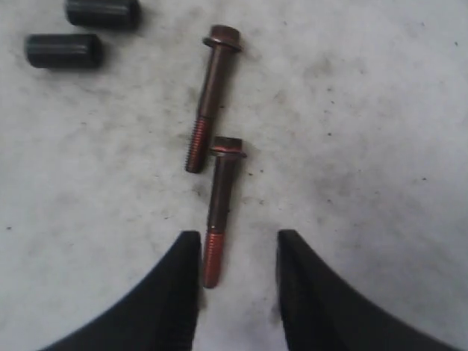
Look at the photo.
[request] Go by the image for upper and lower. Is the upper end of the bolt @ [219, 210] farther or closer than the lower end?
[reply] closer
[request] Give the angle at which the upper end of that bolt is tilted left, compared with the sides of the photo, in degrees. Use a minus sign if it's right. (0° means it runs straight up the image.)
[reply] -9
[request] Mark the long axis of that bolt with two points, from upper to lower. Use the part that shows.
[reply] [230, 137] and [207, 287]
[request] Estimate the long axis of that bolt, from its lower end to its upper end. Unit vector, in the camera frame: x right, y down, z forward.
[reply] [0.15, -0.98, -0.11]
